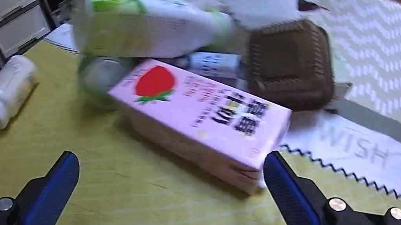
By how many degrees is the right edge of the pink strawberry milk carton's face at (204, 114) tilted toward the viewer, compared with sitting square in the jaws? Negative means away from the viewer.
12
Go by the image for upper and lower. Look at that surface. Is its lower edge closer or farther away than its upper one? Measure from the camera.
closer
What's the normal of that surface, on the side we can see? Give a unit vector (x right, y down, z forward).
x=-0.12, y=-0.60, z=-0.79
